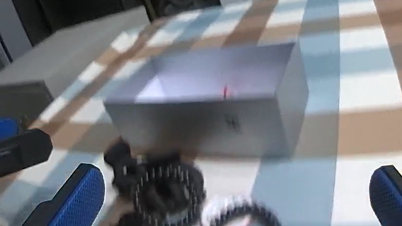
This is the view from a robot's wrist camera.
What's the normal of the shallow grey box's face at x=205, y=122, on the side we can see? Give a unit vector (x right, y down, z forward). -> x=-0.41, y=0.60, z=-0.69
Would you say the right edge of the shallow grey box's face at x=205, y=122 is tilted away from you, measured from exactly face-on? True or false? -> False.
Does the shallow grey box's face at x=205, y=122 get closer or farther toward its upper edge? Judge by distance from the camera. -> Closer.
